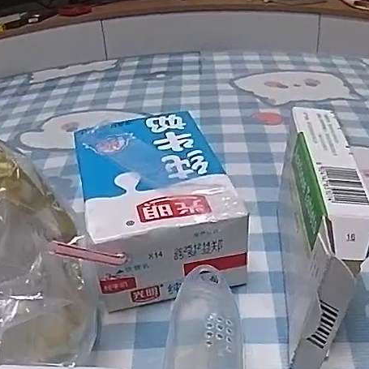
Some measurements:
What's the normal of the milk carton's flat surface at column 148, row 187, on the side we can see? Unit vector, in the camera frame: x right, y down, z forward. x=-0.07, y=-0.84, z=-0.54
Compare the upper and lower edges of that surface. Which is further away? upper
